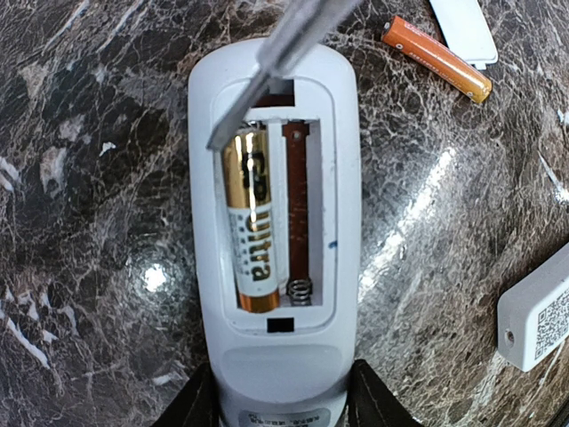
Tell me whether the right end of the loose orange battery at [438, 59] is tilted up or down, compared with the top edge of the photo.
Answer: down
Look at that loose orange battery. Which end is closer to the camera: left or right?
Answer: left
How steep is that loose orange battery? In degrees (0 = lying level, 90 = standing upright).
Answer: 0°
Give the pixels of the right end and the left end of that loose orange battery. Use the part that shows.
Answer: [487, 97] and [385, 26]
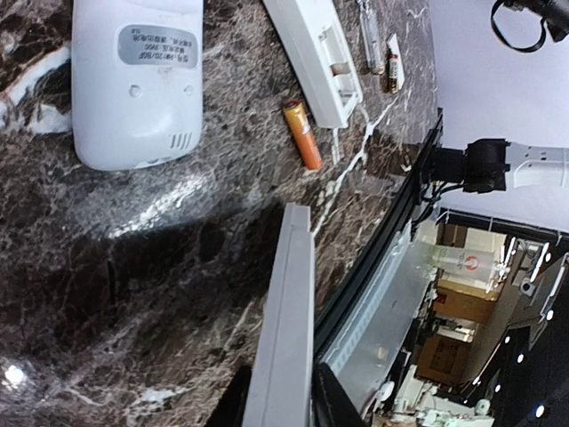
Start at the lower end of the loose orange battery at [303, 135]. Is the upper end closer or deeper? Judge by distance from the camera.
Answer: closer
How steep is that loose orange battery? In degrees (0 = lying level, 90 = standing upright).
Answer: 0°
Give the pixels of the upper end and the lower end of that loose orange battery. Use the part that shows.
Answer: [289, 100] and [316, 170]
